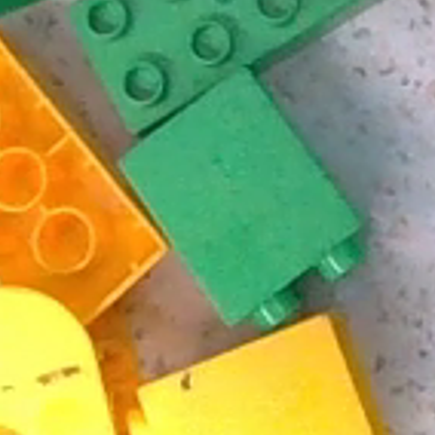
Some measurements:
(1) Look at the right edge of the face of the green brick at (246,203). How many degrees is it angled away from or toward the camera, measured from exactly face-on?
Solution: Toward by 8 degrees
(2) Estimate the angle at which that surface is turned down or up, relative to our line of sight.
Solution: 0 degrees
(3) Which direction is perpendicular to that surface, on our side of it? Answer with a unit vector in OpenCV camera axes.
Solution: (-0.16, 0.01, -0.99)
